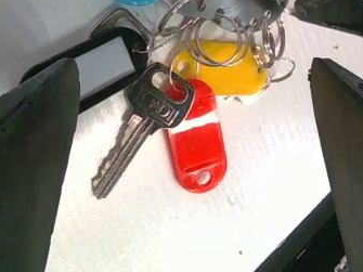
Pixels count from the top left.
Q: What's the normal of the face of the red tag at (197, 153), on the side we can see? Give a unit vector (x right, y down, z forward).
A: [0.43, 0.30, -0.85]
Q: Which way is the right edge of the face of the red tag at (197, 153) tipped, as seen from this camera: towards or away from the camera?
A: Away.
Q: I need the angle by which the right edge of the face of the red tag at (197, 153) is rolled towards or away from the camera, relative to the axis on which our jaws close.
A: Away by 28 degrees.
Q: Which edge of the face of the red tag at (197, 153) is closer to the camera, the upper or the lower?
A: Upper.
